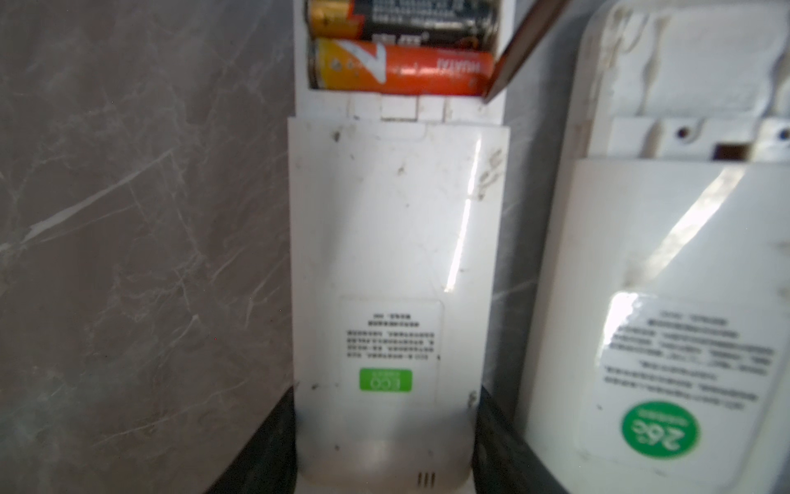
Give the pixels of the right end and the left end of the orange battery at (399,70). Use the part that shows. (491,78) and (308,63)
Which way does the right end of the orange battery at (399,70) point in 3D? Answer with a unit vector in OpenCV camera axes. x=1.00, y=0.06, z=0.07
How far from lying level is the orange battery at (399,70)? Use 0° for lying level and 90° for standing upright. 18 deg.
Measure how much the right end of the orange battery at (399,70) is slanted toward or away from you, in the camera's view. 3 deg away.
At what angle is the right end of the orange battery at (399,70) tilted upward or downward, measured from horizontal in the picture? 5 deg down.
